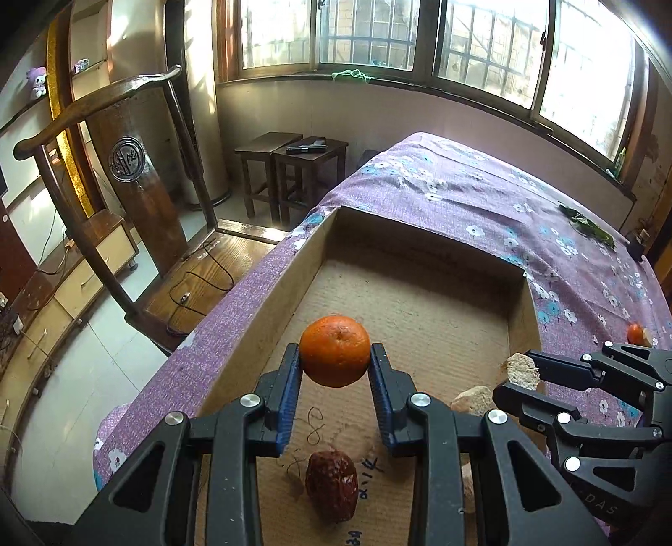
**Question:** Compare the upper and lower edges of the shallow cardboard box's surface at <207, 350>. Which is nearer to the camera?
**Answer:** the lower edge

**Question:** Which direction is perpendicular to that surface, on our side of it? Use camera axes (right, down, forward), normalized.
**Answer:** (-0.01, -0.71, -0.70)

